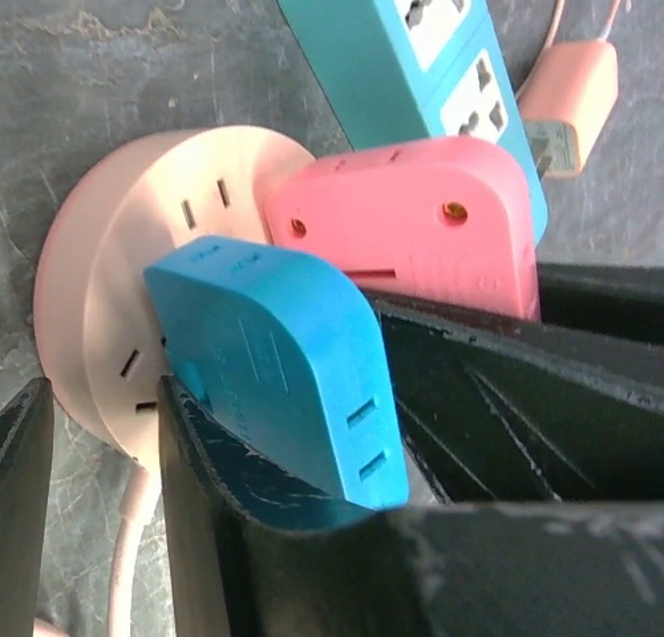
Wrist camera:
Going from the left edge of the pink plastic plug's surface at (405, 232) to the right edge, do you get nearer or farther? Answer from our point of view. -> nearer
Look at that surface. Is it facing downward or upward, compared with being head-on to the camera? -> down
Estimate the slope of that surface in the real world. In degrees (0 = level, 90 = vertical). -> 78°
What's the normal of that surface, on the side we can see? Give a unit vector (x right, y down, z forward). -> [-0.41, 0.54, -0.74]
